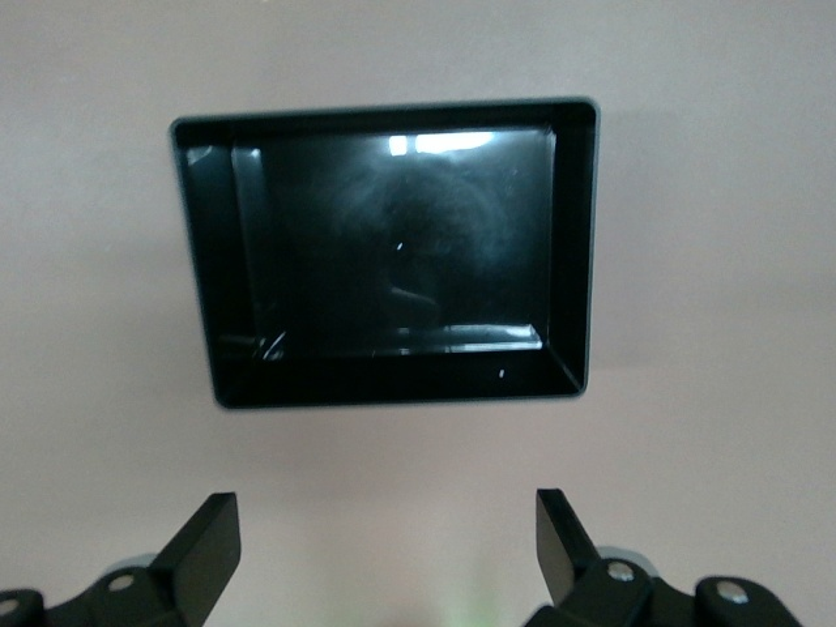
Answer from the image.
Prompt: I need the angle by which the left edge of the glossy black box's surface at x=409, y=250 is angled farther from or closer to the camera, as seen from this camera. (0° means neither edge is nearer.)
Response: 3° farther

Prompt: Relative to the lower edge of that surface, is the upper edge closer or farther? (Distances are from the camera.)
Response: Closer

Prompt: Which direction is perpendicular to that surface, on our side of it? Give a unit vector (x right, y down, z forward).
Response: (-0.03, 0.29, -0.96)

